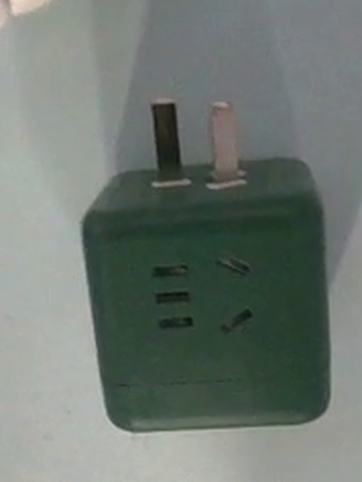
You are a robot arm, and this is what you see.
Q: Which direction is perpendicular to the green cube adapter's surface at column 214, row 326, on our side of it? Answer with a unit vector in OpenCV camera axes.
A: (-0.04, 0.25, -0.97)
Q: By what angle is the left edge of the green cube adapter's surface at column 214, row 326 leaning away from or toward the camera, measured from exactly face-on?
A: away from the camera by 1 degree
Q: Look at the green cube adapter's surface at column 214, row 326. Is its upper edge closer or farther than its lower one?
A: closer
